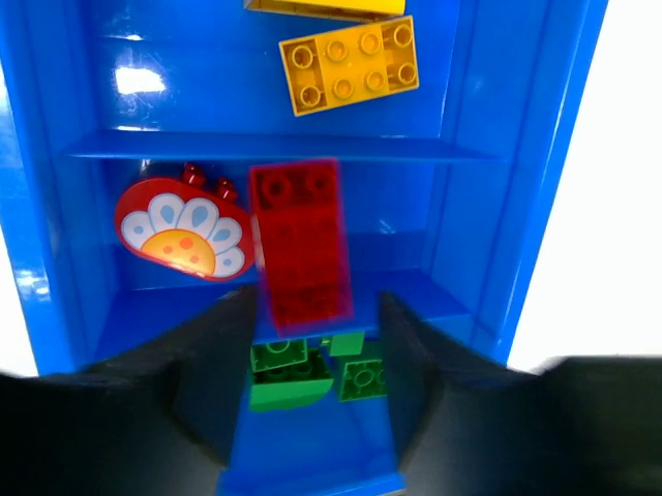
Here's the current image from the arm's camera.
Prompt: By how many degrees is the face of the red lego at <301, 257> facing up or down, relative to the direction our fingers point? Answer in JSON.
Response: {"direction": "up", "degrees": 41}

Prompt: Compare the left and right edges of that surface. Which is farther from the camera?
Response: Right

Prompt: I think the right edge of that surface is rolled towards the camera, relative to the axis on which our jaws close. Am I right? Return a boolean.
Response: False

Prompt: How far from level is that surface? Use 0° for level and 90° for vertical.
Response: 13°

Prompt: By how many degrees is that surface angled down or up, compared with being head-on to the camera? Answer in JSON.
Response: {"direction": "down", "degrees": 11}

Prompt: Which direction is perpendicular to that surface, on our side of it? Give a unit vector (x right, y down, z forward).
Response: [0.24, 0.16, -0.96]

